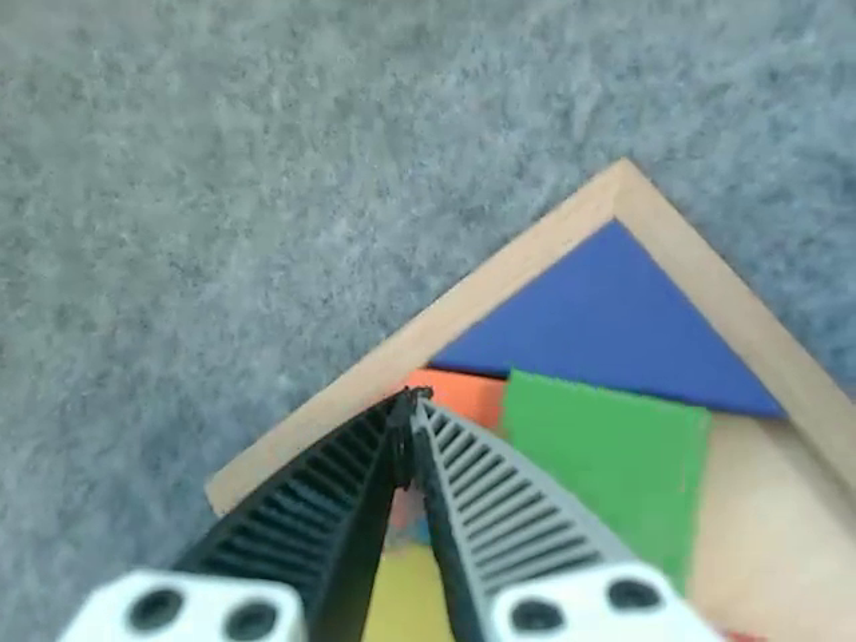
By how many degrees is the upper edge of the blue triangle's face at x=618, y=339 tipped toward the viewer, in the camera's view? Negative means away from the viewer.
-10
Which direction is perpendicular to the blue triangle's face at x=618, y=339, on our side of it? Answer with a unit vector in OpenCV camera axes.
(-0.32, -0.21, -0.93)
